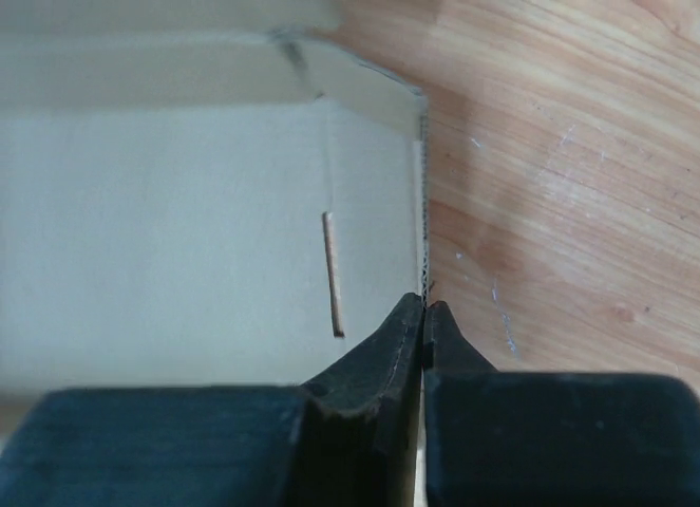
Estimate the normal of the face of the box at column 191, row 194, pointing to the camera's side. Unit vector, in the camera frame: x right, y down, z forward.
x=-0.29, y=0.31, z=-0.91
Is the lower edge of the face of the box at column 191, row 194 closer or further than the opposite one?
further
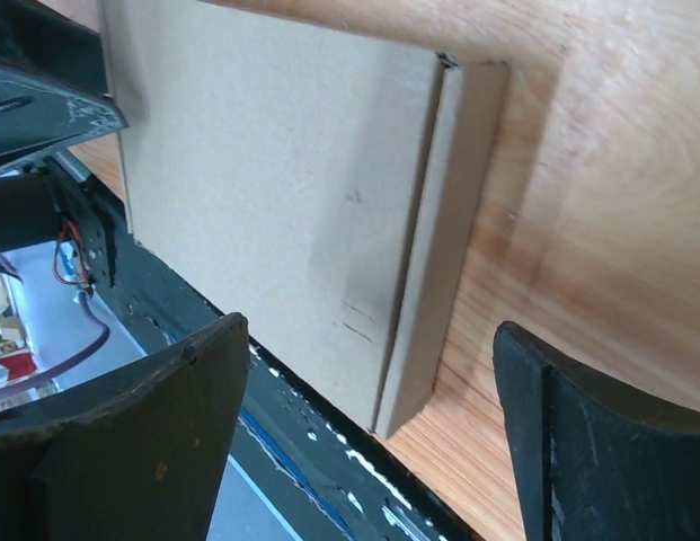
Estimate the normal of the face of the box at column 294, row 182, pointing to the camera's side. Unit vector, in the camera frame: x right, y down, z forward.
x=-0.70, y=0.29, z=-0.65
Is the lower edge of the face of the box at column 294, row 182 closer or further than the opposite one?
further
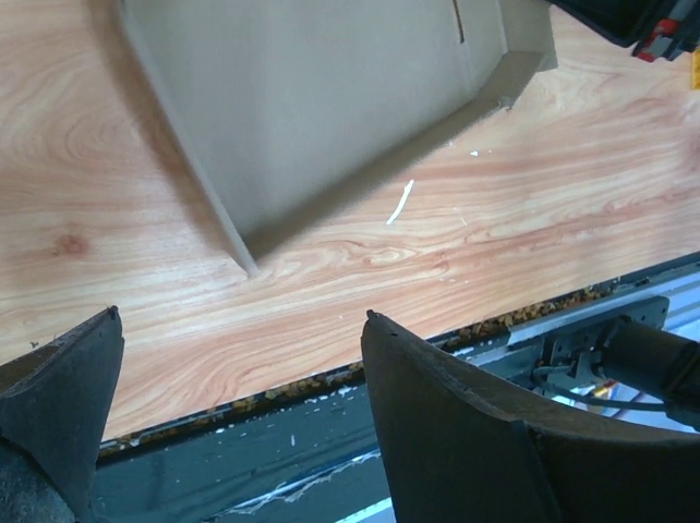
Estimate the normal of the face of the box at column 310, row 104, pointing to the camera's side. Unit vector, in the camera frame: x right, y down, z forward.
x=0.59, y=0.20, z=-0.78
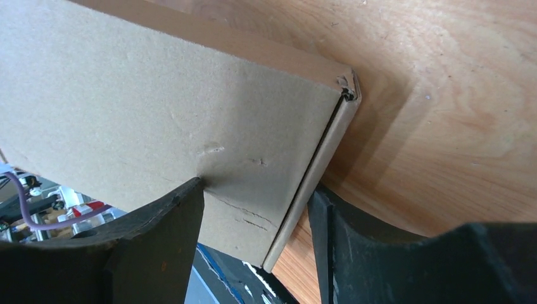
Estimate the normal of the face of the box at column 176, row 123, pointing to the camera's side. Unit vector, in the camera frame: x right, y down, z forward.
x=-0.24, y=0.49, z=-0.84
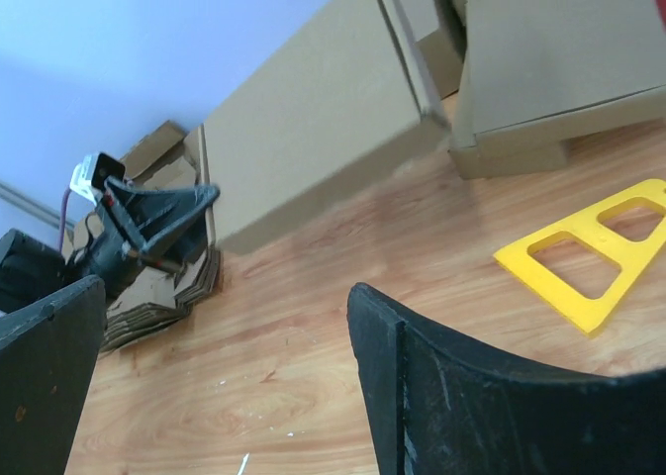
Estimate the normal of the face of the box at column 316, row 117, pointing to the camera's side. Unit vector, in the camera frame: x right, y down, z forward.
x=-0.60, y=-0.17, z=-0.78
